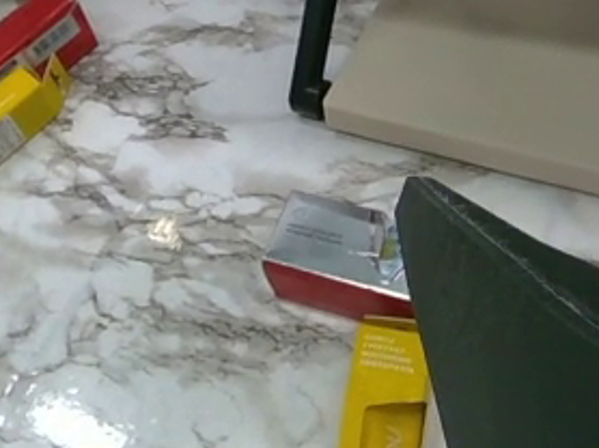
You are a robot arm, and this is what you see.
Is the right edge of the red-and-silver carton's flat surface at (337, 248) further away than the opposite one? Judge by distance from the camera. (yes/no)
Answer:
No.
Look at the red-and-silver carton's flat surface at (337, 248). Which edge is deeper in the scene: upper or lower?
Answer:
Upper.
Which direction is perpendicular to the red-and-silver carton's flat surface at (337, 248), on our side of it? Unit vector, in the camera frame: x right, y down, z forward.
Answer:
x=-0.19, y=-0.51, z=-0.84
